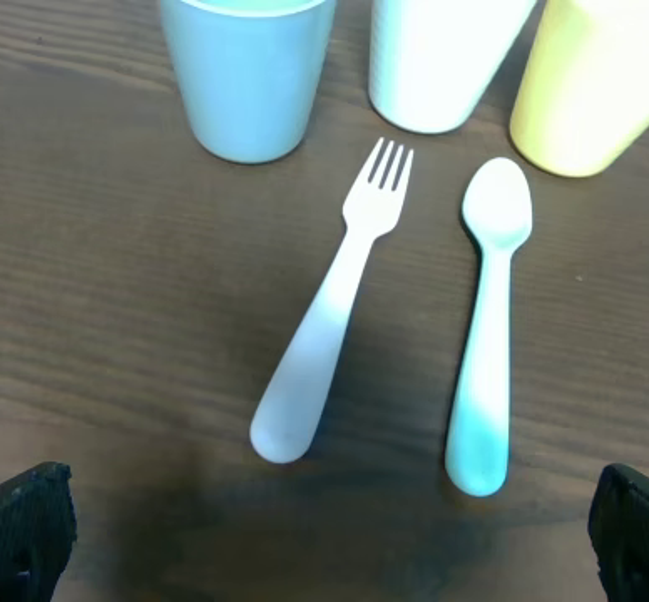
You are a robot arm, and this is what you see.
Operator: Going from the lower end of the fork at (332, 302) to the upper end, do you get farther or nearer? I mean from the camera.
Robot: farther
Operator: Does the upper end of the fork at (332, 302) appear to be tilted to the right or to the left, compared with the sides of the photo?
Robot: to the right
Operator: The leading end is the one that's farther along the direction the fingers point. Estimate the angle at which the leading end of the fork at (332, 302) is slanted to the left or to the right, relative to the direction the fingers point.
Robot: 20 deg to the right
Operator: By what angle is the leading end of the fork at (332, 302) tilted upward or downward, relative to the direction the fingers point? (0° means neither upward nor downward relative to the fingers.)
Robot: 30 deg upward
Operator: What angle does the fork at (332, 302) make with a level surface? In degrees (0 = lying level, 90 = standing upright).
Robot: 0 deg
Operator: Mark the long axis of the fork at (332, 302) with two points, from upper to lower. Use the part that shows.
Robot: (393, 142) and (271, 461)
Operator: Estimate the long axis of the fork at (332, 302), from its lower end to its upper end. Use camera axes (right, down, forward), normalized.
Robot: x=0.31, y=-0.79, z=0.53
